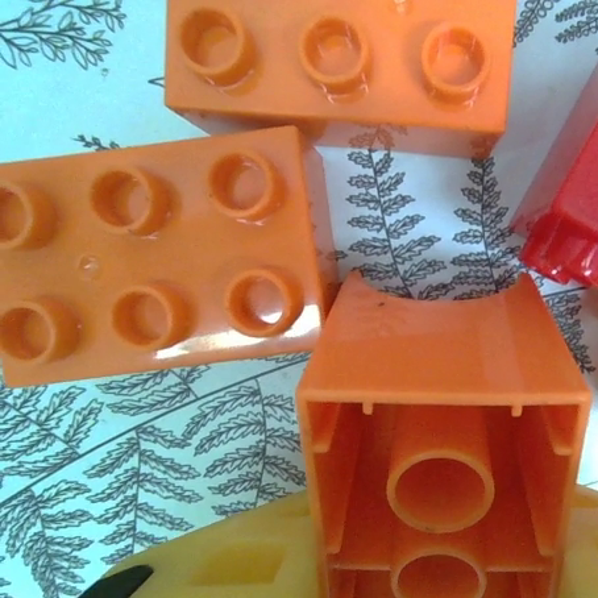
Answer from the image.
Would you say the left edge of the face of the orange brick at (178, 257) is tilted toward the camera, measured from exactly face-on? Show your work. Normal (right, down, forward): [-0.25, 0.09, -0.96]
Result: no
